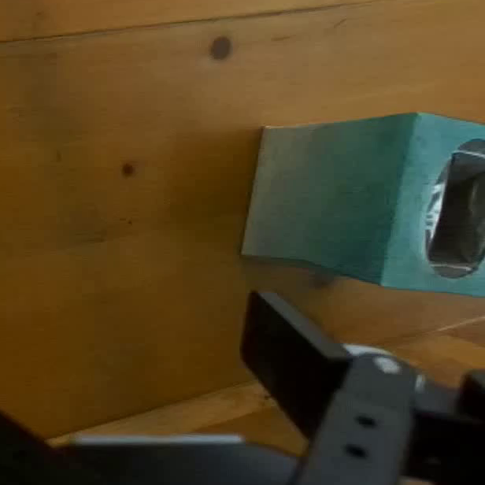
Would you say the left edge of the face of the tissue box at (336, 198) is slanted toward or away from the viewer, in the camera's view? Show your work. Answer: Normal (right, down, forward): x=-0.77, y=-0.09, z=-0.63
Result: away from the viewer
